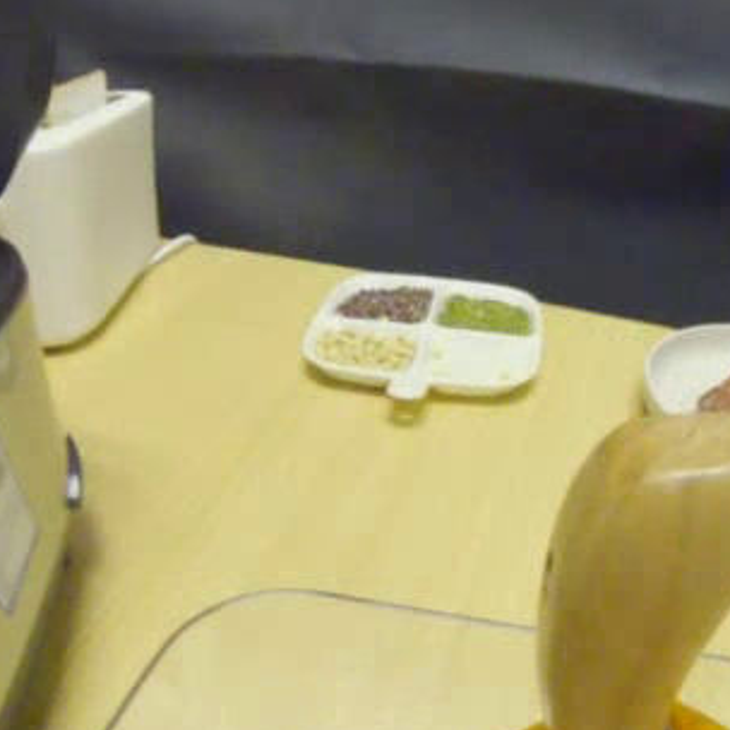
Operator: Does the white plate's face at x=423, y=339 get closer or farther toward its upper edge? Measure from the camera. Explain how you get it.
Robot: Normal (right, down, forward): x=0.02, y=-0.85, z=-0.53
Result: Farther
